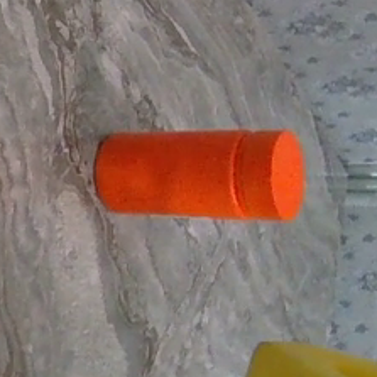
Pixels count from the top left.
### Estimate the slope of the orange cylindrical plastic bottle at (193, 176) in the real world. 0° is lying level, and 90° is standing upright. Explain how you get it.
Ends: left (95, 173); right (303, 178)
Axis, right to left (right, down, forward): [-0.90, -0.02, 0.44]
Up: [0.91, 0.00, -0.42]
Result: 88 degrees.

